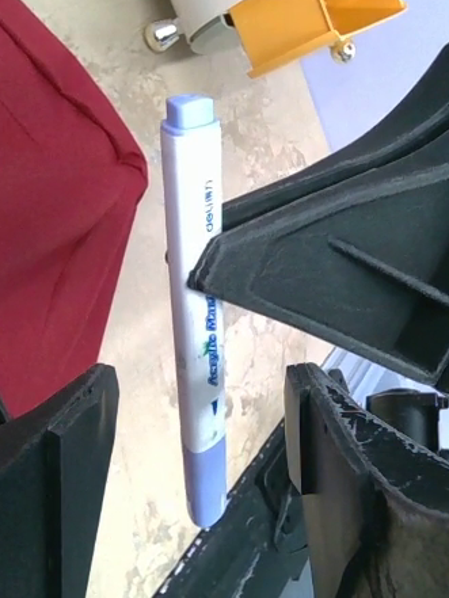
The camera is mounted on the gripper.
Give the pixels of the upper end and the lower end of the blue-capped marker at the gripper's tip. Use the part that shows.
186,95 and 204,527
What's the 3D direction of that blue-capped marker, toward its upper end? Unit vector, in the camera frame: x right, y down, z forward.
(-0.02, -0.90, -0.44)
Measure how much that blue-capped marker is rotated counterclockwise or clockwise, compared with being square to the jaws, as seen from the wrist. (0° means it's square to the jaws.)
1 degree counterclockwise
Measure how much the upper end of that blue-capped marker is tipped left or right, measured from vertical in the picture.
2 degrees left
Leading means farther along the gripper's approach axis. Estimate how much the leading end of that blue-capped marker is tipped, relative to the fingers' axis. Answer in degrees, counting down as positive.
-66
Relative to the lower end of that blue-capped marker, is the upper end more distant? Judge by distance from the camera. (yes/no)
no
